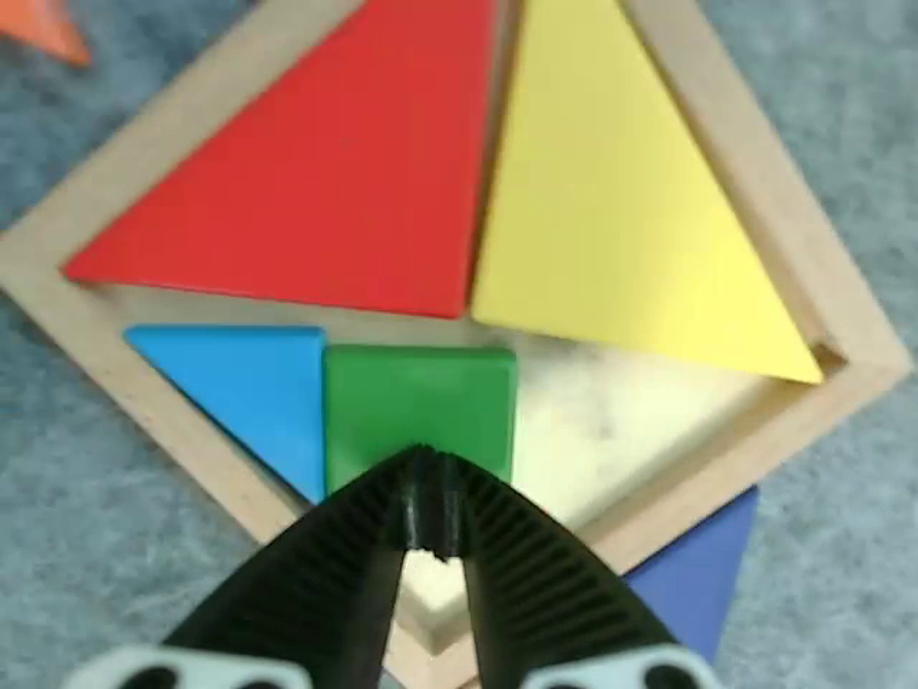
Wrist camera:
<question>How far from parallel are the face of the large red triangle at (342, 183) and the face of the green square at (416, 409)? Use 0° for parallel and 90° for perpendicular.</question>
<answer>3 degrees</answer>
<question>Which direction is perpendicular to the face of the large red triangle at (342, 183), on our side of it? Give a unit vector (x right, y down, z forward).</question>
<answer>x=0.03, y=0.23, z=-0.97</answer>
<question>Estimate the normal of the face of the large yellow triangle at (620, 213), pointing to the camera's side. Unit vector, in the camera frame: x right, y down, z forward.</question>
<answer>x=0.05, y=0.23, z=-0.97</answer>
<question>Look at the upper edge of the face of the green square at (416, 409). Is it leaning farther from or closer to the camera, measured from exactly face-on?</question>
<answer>Closer</answer>
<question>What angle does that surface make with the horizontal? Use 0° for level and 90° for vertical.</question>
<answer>1 degree</answer>
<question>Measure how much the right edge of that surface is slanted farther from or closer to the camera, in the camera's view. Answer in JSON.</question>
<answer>{"direction": "none", "degrees": 0}</answer>
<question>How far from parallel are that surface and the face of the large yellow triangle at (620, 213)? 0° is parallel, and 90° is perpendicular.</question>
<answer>2 degrees</answer>
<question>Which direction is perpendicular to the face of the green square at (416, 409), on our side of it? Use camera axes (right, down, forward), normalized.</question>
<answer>x=0.05, y=0.27, z=-0.96</answer>
